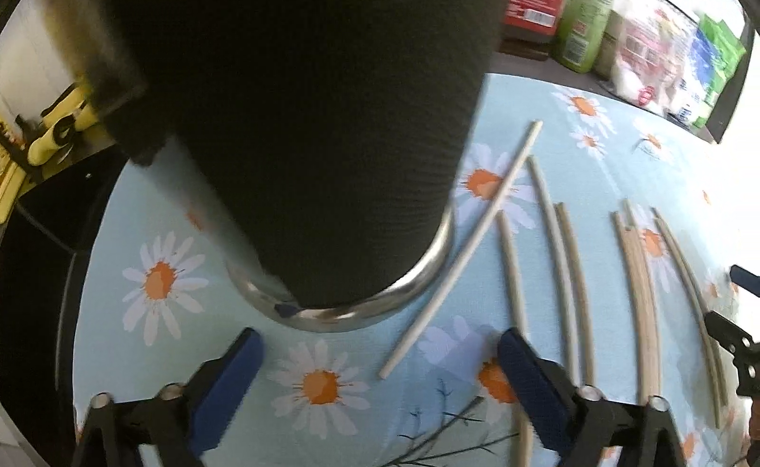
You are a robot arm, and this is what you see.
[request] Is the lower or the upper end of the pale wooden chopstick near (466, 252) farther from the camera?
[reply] The upper end
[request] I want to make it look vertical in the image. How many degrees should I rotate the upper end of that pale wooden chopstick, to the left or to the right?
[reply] Turn it to the left by 32 degrees
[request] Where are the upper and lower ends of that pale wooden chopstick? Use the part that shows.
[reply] (539, 120) and (381, 378)
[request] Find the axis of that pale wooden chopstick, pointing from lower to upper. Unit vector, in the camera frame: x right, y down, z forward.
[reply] (0.59, -0.72, 0.38)
